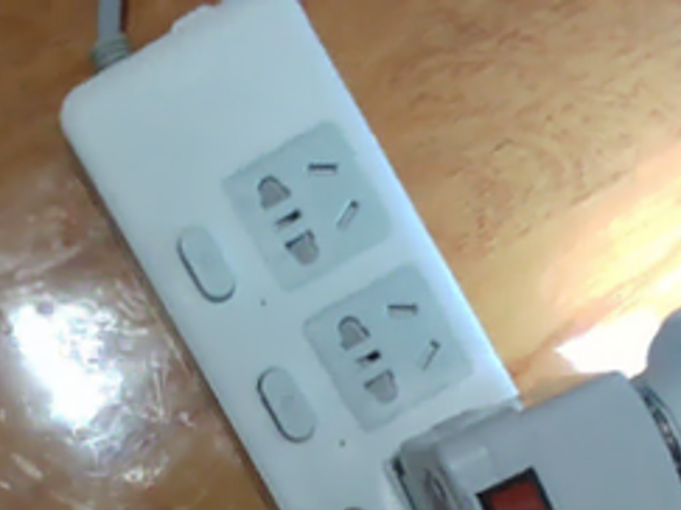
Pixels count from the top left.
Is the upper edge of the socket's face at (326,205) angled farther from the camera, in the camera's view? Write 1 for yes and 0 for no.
1
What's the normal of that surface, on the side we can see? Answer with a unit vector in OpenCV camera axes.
(0.13, -0.16, -0.98)
